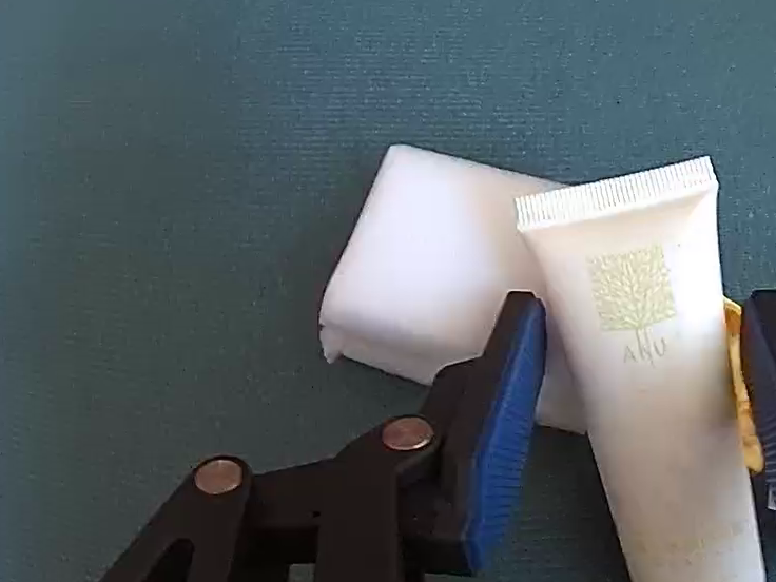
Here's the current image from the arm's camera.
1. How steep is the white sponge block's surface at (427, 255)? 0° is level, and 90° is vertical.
1°
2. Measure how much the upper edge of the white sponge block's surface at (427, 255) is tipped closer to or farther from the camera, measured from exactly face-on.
farther from the camera by 28°
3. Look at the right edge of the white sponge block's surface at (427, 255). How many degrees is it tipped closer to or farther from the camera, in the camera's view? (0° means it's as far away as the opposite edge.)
closer to the camera by 7°
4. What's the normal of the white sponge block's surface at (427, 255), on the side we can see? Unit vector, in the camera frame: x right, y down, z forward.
(-0.16, -0.42, -0.89)
